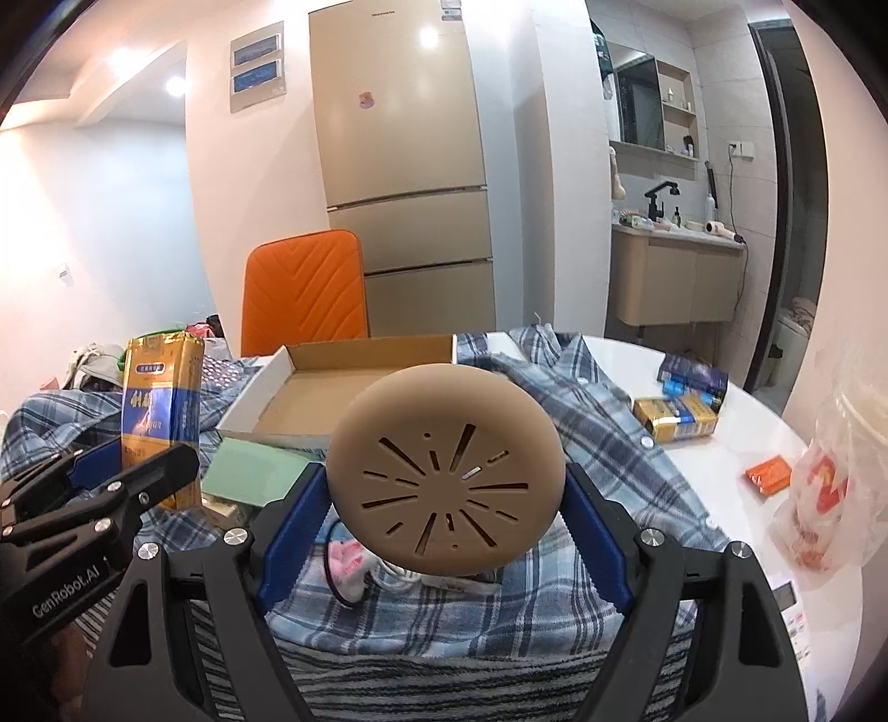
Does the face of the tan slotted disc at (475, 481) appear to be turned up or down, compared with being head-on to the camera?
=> Down.
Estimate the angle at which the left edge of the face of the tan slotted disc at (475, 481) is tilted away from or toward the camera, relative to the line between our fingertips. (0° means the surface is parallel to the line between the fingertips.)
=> Away from the camera by 5 degrees.
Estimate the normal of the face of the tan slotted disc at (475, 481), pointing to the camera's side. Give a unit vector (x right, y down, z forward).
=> (-0.08, 0.15, -0.99)
